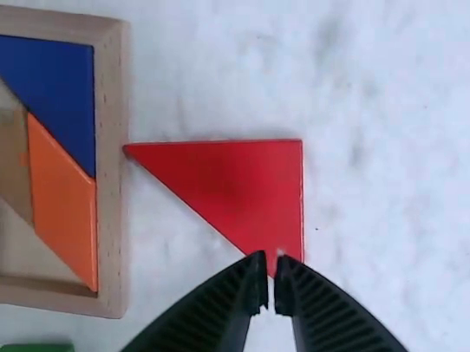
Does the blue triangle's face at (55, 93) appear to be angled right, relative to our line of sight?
no

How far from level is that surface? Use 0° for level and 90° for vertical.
2 deg

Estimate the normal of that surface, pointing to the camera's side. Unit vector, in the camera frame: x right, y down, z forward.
(-0.12, 0.19, -0.97)

